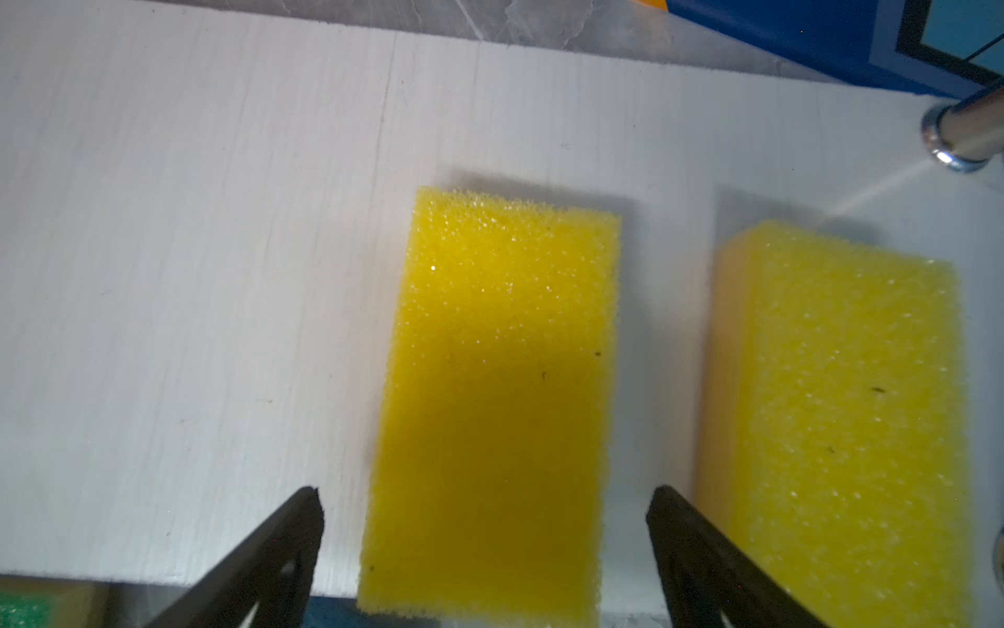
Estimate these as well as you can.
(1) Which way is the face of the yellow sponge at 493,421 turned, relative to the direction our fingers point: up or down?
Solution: up
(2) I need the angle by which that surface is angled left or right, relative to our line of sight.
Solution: 3° right
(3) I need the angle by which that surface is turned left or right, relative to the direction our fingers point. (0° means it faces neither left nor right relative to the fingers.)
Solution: 3° right
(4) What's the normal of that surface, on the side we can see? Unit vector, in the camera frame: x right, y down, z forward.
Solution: [0.08, -0.15, -0.98]
